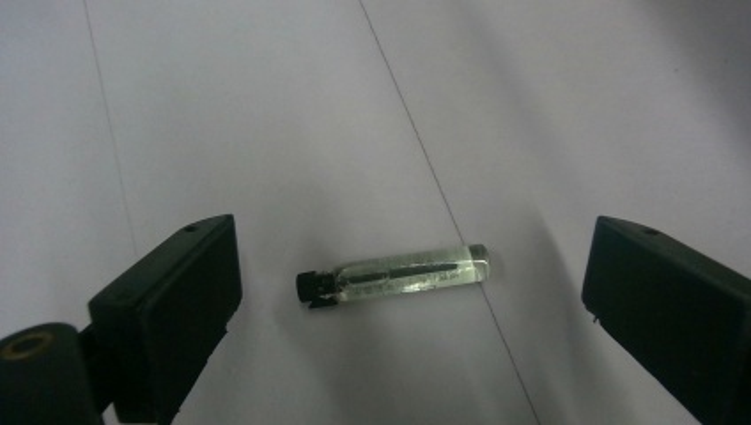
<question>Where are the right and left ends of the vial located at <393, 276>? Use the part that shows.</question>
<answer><489, 260> and <297, 291></answer>
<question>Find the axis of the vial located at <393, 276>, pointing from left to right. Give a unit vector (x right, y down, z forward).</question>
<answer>(0.99, -0.14, 0.07)</answer>
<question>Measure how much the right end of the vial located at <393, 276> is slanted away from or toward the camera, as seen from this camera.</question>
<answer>Away from the camera by 6°</answer>
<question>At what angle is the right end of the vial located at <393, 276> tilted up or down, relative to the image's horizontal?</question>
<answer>Up by 9°</answer>
